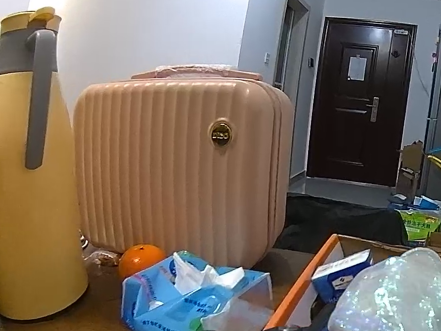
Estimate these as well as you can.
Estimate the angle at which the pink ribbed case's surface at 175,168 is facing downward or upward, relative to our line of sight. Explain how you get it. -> Normal (right, down, forward): (-0.42, 0.14, -0.90)
Result: 10 degrees downward
